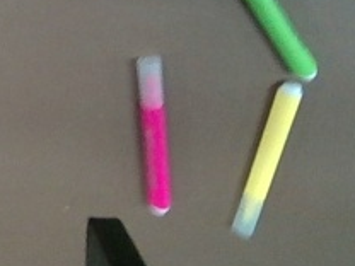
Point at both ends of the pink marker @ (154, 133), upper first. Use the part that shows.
(148, 55) and (161, 214)

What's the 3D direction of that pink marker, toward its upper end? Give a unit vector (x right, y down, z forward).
[-0.03, -0.81, -0.59]

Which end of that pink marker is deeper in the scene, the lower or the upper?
the lower end

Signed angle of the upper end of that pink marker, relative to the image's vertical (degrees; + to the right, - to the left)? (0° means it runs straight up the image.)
-5

